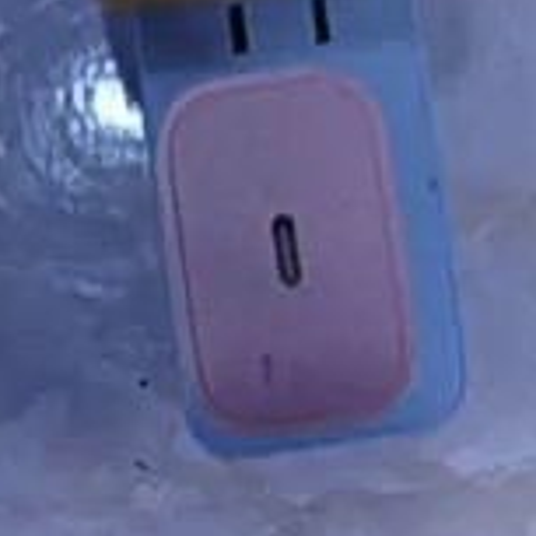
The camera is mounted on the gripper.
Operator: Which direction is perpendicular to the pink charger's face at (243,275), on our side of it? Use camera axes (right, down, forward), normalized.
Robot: x=0.03, y=-0.01, z=-1.00
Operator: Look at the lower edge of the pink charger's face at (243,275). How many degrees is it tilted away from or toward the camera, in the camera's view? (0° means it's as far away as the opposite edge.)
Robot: 0°
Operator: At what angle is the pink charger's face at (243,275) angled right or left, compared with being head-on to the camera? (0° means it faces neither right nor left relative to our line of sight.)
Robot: right by 1°
